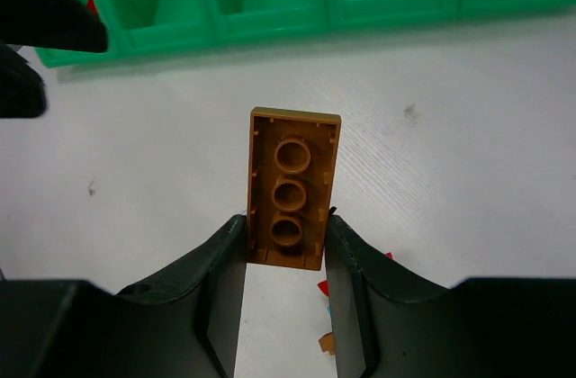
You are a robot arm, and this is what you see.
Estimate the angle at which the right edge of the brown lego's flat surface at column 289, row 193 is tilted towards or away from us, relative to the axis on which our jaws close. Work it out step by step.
Normal (right, down, forward): [-0.10, 0.37, -0.92]
Line between the fingertips: [1.00, -0.01, -0.01]
Result: 5 deg towards.
